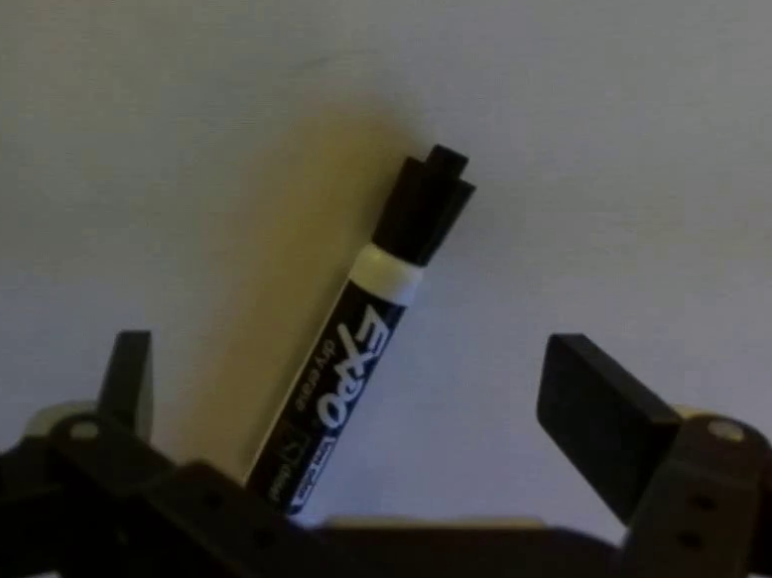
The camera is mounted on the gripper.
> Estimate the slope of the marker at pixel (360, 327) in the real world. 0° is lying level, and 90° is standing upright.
0 deg
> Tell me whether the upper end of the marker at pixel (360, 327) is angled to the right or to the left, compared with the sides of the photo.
right
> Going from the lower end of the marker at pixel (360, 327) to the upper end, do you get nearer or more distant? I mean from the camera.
nearer
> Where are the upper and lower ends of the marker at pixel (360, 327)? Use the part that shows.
(452, 150) and (268, 502)
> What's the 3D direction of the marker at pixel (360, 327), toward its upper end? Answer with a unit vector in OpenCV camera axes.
(0.45, -0.87, -0.20)
